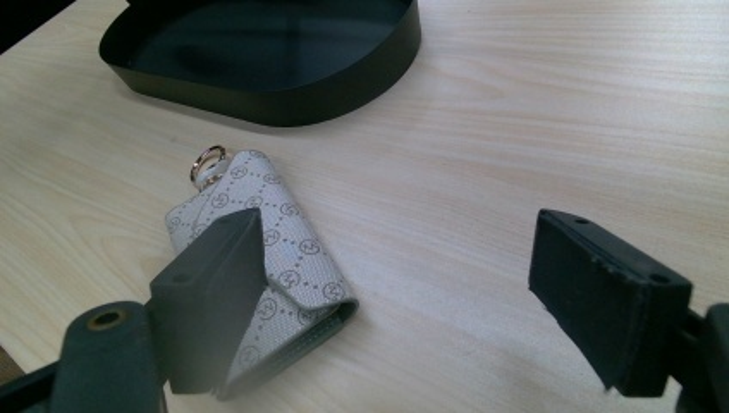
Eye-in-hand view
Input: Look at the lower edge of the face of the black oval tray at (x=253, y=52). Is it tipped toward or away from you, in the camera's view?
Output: Toward me
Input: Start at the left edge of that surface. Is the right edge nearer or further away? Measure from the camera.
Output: Nearer
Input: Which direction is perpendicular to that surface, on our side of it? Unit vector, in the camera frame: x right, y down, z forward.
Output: (-0.27, -0.53, -0.80)
